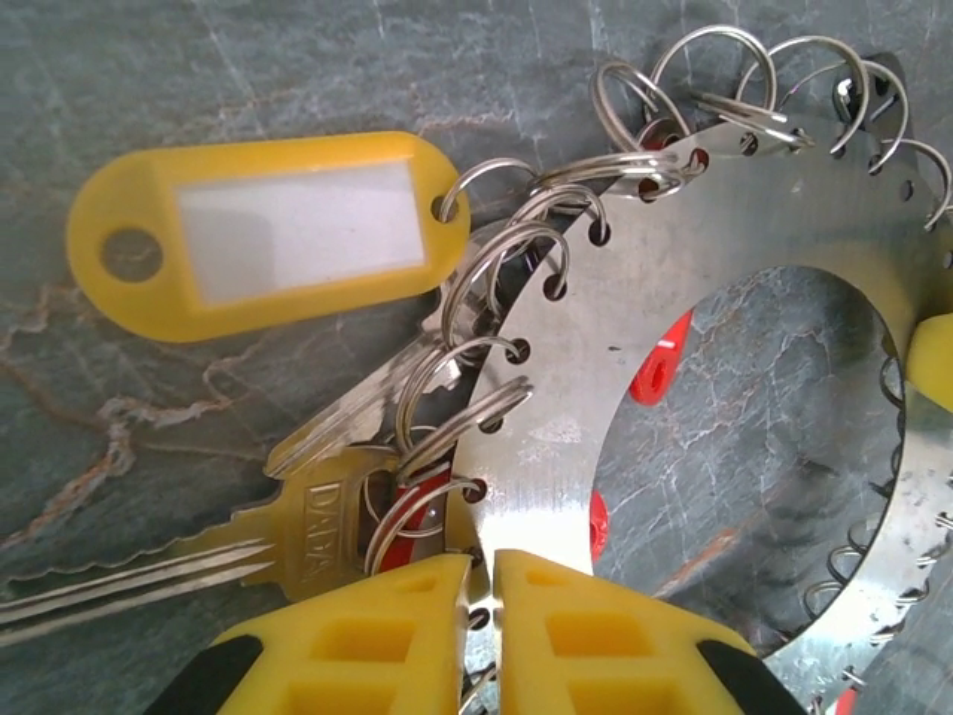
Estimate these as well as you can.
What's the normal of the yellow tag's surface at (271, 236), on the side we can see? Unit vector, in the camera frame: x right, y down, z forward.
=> [0.49, 0.16, -0.86]
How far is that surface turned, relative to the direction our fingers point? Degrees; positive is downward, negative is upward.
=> -14
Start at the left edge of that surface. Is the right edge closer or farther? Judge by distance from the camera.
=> Farther
